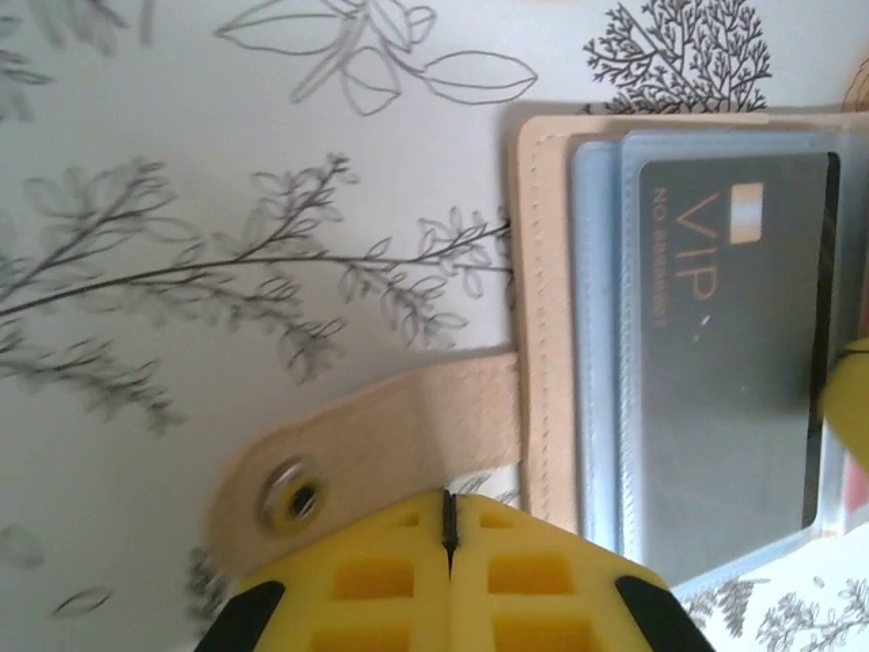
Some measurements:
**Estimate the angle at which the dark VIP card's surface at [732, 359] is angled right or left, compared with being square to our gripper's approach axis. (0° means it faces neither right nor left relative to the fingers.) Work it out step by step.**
Normal (right, down, forward): [0.35, 0.15, -0.92]
Fingers: [0.01, -0.43, 0.90]
Result: 22° right

